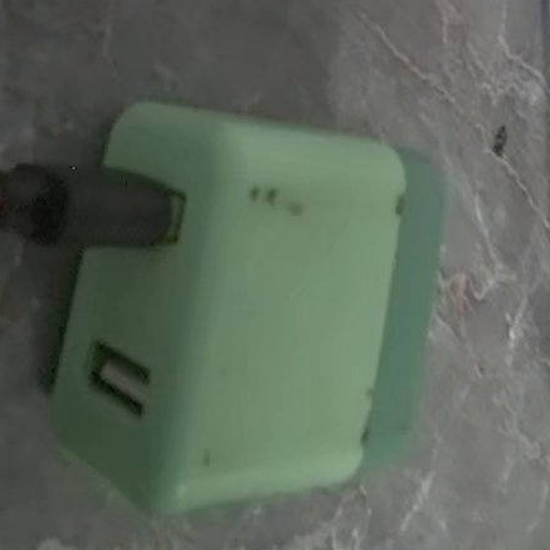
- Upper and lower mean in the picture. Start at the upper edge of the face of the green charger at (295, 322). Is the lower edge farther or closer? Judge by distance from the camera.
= Farther
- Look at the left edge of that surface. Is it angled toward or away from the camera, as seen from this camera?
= Toward
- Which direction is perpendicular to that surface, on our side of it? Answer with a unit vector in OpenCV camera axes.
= (0.63, 0.29, -0.73)
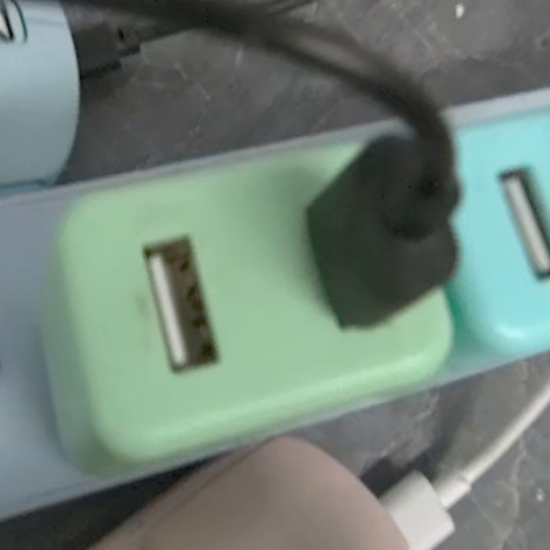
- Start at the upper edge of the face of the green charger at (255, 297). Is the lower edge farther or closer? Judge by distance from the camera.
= Closer
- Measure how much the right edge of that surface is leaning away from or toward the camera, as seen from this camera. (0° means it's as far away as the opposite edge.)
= Away by 15°
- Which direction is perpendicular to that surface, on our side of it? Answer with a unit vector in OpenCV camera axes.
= (0.27, -0.21, -0.94)
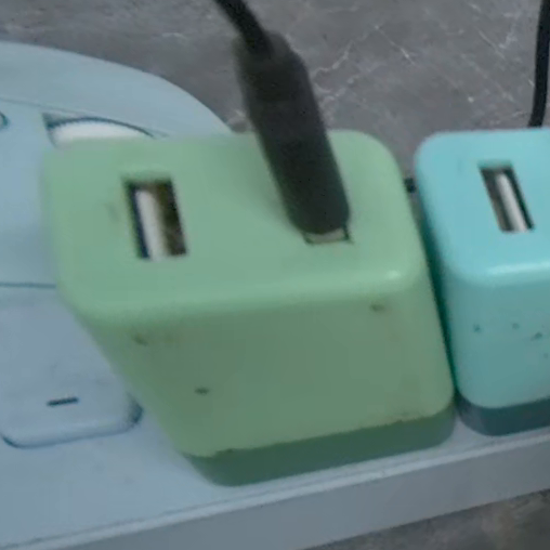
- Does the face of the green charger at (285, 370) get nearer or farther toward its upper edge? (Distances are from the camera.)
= Nearer
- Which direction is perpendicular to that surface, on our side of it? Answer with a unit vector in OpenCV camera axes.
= (0.10, 0.76, -0.65)
